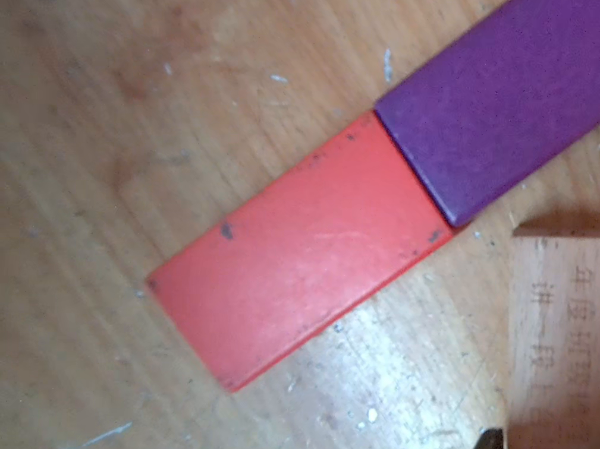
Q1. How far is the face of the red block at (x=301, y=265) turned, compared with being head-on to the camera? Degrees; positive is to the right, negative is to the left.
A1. -33

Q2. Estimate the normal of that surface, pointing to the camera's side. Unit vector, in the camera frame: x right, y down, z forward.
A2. (-0.54, 0.13, -0.83)

